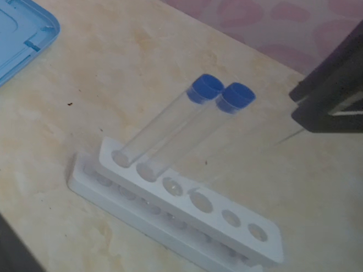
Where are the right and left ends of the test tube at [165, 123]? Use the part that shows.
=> [217, 78] and [117, 164]
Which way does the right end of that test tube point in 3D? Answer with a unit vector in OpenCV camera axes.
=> (0.54, -0.52, -0.66)
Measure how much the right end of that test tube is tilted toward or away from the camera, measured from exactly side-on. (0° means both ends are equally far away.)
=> 42 degrees toward the camera
